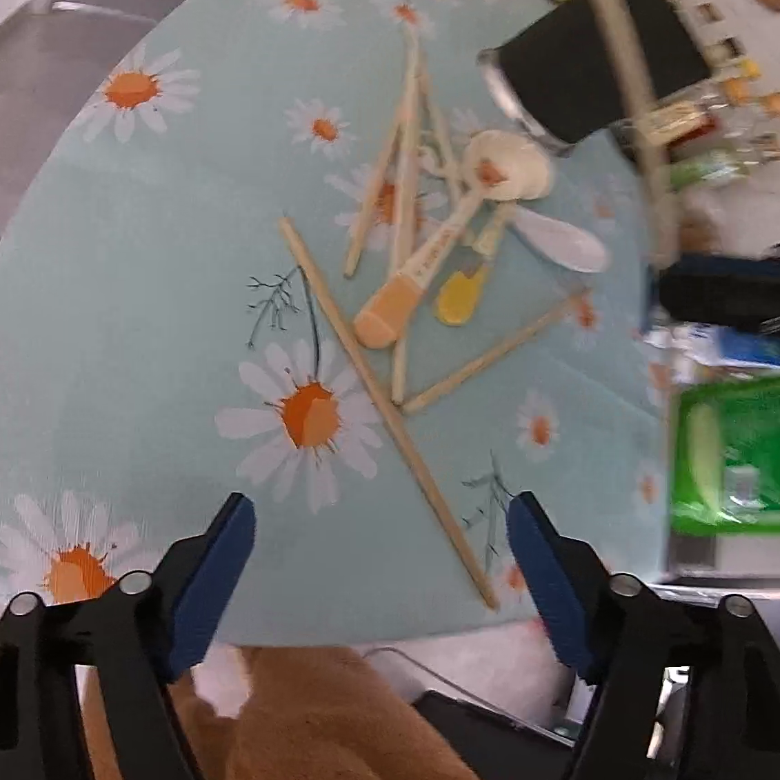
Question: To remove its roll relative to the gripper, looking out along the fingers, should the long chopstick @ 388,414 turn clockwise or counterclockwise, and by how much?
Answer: Turn it CW by 29°.

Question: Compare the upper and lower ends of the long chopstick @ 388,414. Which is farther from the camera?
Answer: Lower.

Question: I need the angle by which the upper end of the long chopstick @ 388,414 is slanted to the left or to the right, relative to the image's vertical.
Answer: Left by 29°.

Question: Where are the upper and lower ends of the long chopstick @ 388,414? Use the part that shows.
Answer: 281,217 and 496,609

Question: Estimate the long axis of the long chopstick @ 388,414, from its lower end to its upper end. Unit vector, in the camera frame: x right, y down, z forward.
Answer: [-0.47, -0.87, -0.18]

